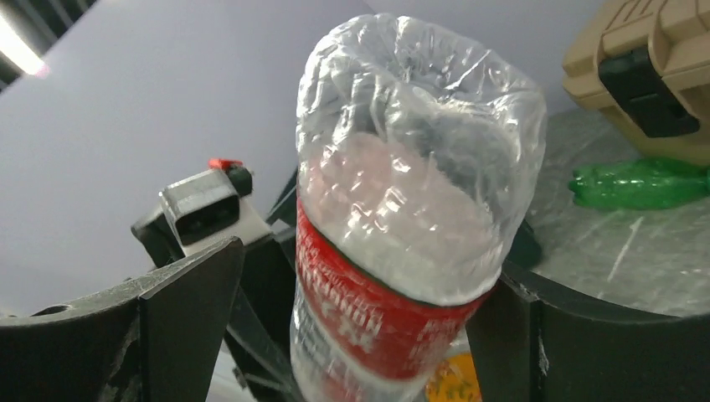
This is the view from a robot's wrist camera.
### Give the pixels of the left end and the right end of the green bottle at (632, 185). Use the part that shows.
(569, 189) and (709, 181)

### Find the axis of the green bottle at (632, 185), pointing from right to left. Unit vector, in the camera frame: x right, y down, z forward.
[-0.58, 0.04, 0.81]

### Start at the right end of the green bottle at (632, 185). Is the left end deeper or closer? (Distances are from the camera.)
deeper

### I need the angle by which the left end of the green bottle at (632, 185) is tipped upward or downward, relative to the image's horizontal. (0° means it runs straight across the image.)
downward by 3 degrees

